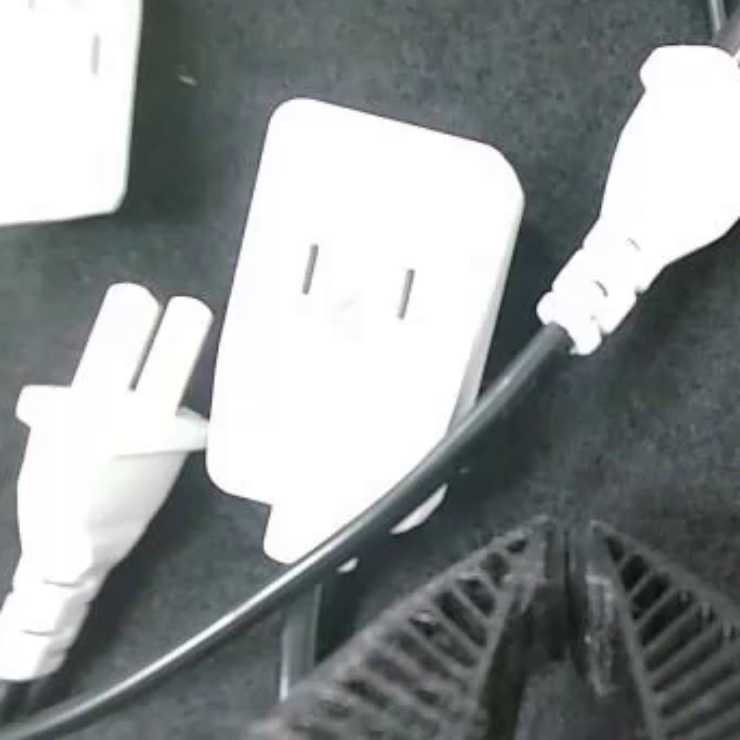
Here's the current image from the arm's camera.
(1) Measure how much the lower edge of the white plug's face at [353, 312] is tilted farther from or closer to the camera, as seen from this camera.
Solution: 6° closer to the camera
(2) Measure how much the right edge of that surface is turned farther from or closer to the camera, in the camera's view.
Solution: 14° closer to the camera
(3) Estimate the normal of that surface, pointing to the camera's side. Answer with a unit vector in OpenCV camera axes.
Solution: (-0.23, -0.04, -0.97)
